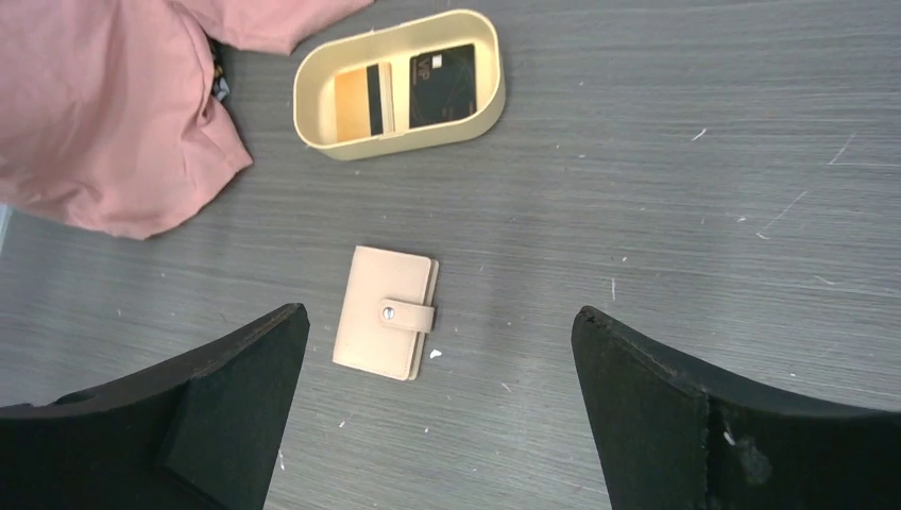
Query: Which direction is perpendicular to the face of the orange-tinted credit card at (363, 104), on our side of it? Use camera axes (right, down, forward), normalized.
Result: (-0.27, -0.15, -0.95)
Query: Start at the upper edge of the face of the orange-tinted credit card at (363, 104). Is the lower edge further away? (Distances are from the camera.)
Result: no
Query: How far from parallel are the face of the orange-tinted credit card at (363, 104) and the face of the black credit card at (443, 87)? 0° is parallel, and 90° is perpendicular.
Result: 0 degrees
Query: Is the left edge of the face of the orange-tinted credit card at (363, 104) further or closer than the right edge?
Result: further
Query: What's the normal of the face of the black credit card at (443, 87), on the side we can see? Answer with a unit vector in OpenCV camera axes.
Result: (-0.28, -0.15, -0.95)
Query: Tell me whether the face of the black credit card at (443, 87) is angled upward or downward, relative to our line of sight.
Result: up
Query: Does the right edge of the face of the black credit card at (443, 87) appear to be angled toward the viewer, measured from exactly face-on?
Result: yes
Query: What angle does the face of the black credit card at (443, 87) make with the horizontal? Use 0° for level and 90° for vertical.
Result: 0 degrees
